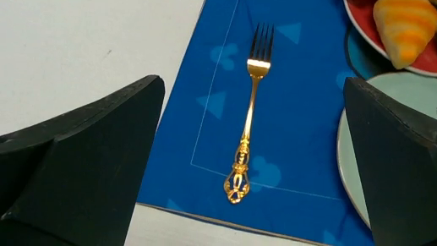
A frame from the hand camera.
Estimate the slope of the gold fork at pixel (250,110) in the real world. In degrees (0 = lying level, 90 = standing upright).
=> 1°
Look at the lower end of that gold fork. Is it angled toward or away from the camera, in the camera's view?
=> toward
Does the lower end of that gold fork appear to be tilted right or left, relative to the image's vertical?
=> left
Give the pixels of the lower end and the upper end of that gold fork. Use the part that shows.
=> (234,204) and (266,24)
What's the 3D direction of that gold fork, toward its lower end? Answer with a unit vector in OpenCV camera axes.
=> x=-0.20, y=0.95, z=-0.24
